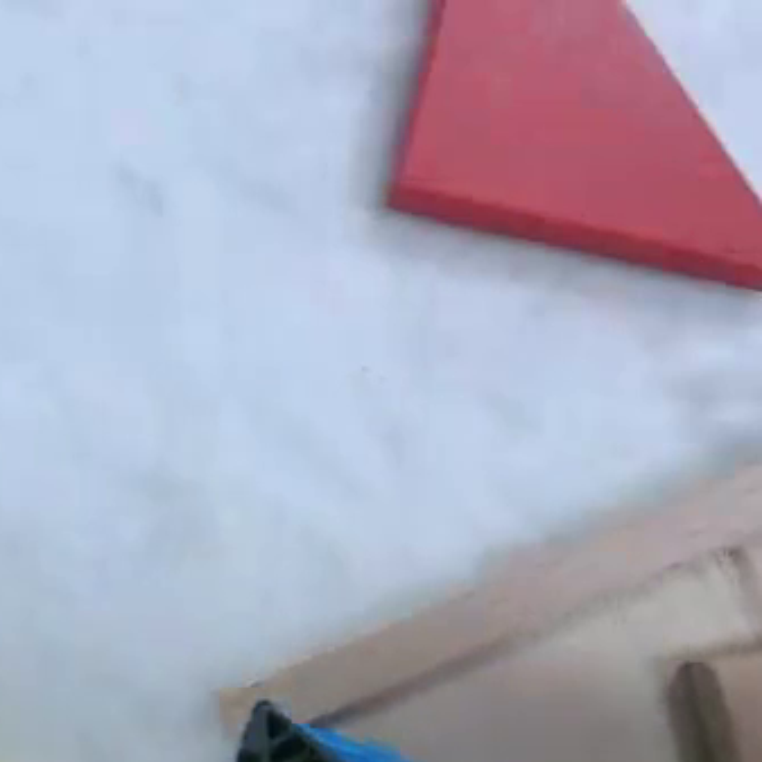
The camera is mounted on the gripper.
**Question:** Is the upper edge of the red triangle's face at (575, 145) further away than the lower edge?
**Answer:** Yes.

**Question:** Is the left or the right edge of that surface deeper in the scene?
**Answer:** The right edge.

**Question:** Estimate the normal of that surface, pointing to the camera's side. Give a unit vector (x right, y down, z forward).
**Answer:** x=0.21, y=-0.16, z=-0.96

